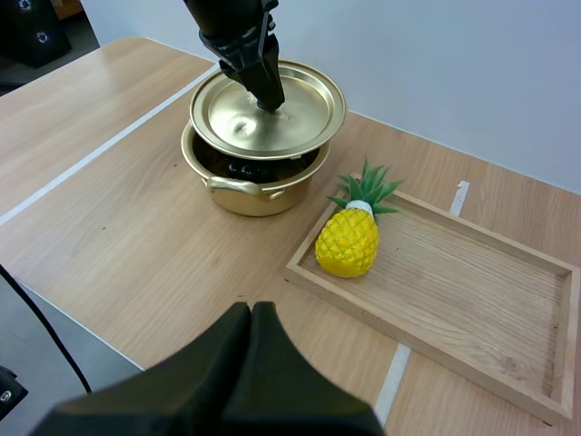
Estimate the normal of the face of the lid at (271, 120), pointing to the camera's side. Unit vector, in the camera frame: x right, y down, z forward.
(0.02, -0.55, -0.84)
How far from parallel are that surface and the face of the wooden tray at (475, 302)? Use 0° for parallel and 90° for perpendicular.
5°
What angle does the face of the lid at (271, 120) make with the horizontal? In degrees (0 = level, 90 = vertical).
5°
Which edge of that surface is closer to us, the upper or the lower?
the lower edge
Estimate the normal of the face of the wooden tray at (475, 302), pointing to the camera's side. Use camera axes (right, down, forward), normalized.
(0.03, -0.61, -0.79)
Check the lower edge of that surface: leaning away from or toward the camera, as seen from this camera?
toward the camera
